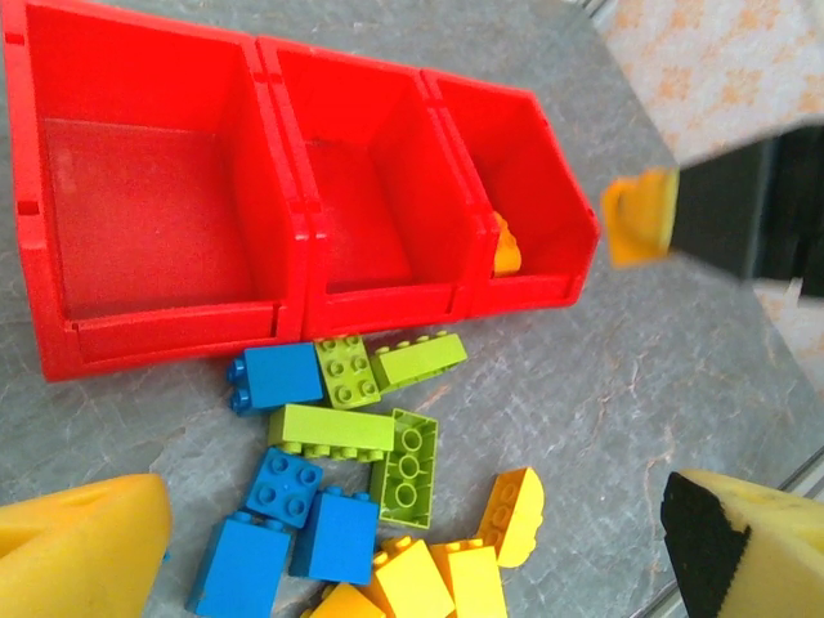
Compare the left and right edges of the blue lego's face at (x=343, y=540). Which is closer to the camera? Left.
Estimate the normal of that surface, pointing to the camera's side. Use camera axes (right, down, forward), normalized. (0.48, -0.41, -0.78)
